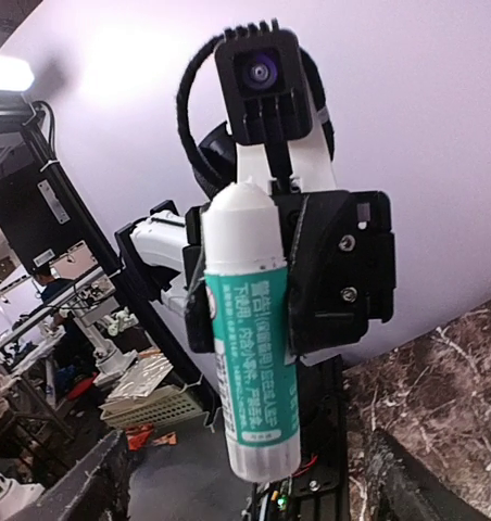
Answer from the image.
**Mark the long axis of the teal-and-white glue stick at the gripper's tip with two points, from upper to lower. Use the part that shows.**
column 235, row 183 and column 269, row 481

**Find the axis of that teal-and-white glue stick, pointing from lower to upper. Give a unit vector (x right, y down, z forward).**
[-0.11, -0.99, -0.11]

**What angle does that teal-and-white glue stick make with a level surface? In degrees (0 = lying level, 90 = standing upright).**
64°.

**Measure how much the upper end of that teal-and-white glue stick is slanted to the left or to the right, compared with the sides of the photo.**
6° to the left.

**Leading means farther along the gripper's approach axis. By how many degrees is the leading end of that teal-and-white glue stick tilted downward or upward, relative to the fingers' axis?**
71° upward.

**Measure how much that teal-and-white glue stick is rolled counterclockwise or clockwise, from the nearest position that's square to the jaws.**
6° counterclockwise.

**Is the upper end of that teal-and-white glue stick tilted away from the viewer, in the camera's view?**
No.

